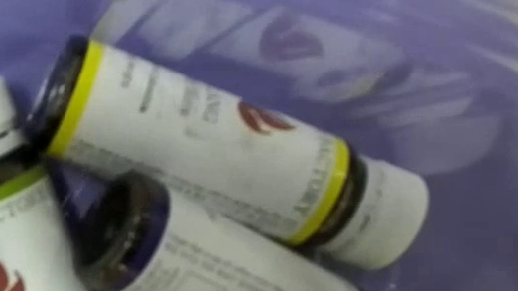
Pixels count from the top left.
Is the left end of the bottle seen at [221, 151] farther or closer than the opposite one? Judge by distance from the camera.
Closer
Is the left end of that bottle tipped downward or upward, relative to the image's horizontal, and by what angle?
Up by 23°
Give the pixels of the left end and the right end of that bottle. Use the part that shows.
[45, 76] and [417, 235]
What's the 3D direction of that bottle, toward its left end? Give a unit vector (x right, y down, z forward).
(-0.84, -0.41, -0.35)
